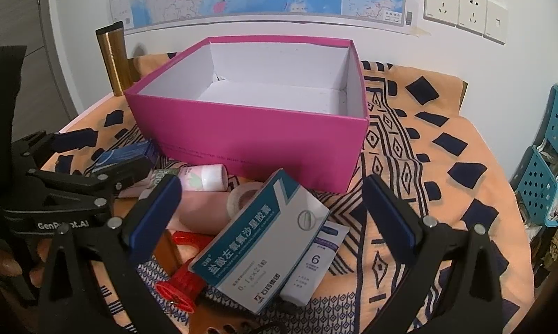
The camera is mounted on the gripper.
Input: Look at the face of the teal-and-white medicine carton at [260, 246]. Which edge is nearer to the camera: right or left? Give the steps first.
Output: Normal (right, down, forward): [0.39, -0.32, -0.86]
Result: Left.
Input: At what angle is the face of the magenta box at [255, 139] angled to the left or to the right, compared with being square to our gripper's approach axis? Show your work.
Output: Normal (right, down, forward): [-0.24, 0.74, -0.63]
Fingers: [-0.04, -0.48, 0.88]
Result: Left by 17 degrees.
